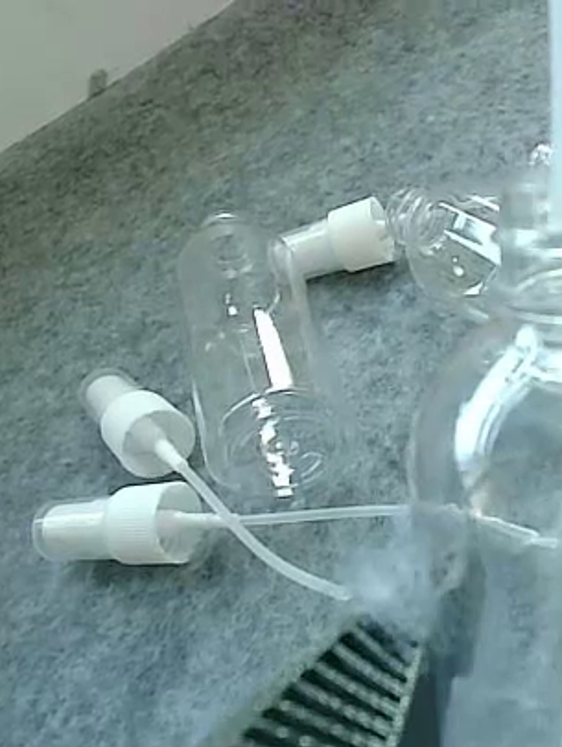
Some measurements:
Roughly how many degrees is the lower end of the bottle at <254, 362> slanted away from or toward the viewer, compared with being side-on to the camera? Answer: Toward by 50 degrees
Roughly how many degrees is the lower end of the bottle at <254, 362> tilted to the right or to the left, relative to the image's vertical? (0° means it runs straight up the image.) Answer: Right by 12 degrees
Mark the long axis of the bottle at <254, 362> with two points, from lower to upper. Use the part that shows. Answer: <283, 502> and <224, 213>
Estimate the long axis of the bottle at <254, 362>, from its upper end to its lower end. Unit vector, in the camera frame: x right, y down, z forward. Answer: [0.14, 0.66, -0.73]
